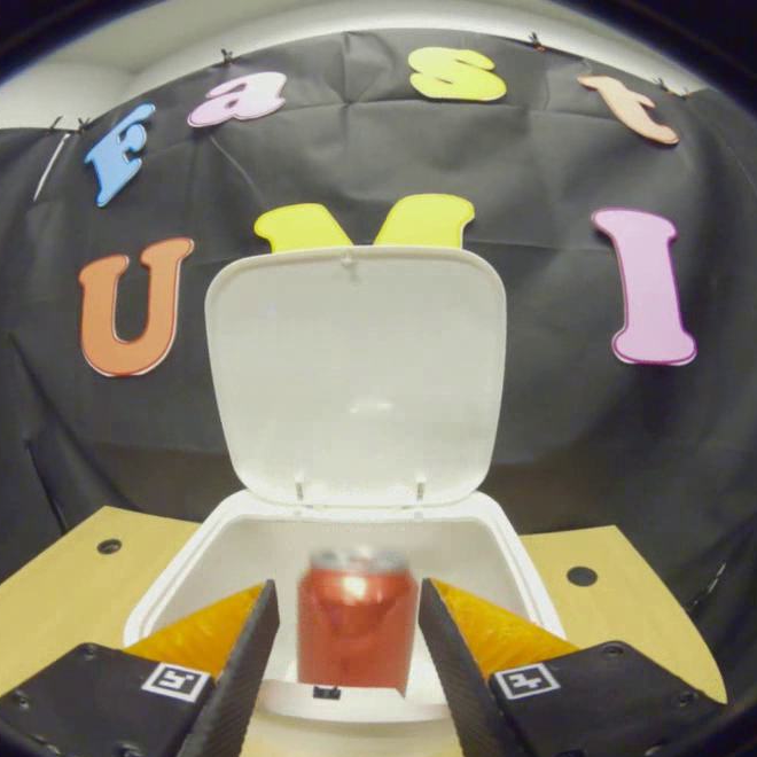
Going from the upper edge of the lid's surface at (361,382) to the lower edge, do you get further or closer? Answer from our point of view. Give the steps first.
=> Normal (right, down, forward): [-0.03, 0.23, -0.97]
Result: Further.
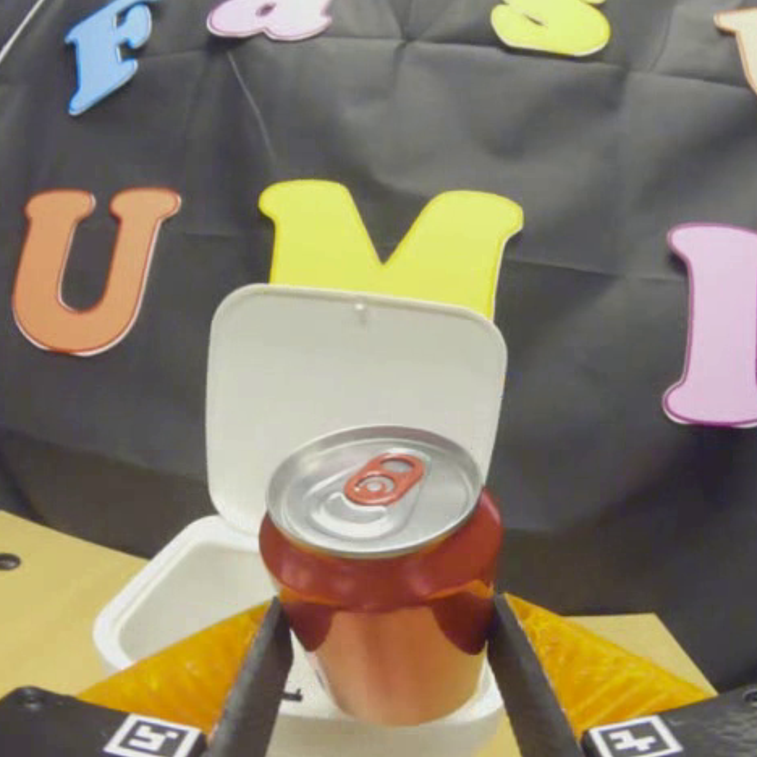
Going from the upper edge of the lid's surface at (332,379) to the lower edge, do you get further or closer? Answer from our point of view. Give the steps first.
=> Normal (right, down, forward): [-0.06, 0.19, -0.98]
Result: Further.
